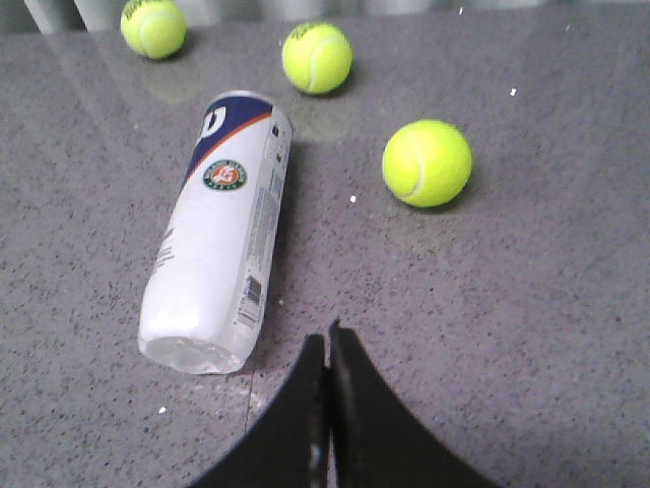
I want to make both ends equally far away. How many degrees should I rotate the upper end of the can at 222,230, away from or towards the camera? turn it 38° towards the camera
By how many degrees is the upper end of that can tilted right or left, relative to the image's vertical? 13° right
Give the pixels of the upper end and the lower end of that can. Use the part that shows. 254,92 and 188,372
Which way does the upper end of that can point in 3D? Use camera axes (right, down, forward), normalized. [0.06, -0.81, 0.58]
